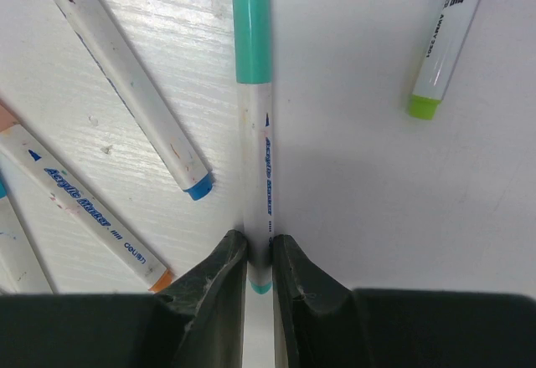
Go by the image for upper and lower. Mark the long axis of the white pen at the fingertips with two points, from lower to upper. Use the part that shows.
<261, 293> and <252, 0>
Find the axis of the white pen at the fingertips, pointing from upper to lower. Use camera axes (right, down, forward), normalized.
(0.01, 0.93, 0.36)
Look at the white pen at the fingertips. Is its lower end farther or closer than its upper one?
farther
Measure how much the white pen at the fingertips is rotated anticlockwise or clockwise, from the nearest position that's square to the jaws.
1 degree anticlockwise
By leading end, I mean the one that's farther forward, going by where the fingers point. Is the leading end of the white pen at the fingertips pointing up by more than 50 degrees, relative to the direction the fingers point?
yes
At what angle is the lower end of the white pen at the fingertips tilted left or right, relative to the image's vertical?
2 degrees right
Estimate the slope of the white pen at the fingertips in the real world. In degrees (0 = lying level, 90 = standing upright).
0 degrees
